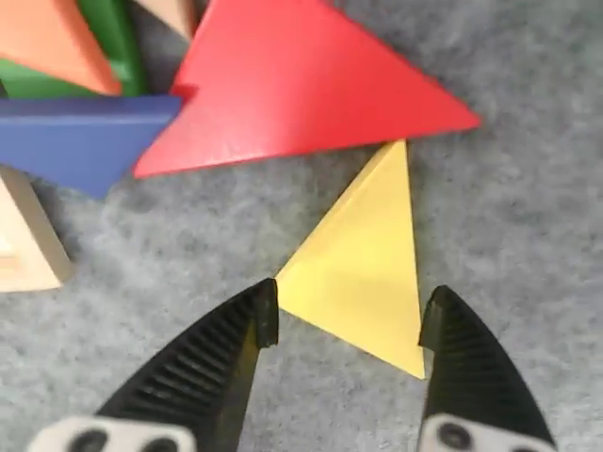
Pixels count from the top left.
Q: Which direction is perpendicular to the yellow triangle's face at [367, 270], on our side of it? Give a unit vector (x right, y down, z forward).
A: [-0.01, 0.53, -0.85]
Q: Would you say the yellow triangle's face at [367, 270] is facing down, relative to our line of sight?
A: Yes
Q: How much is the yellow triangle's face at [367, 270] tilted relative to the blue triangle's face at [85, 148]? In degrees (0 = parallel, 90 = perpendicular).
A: 24°
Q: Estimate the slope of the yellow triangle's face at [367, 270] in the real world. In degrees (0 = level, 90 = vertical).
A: 3°
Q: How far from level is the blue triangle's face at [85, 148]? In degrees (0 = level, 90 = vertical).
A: 25°
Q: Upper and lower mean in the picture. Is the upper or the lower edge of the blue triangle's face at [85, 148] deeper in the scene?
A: Lower
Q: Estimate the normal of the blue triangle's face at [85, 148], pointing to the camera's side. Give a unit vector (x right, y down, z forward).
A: [0.05, 0.82, -0.57]
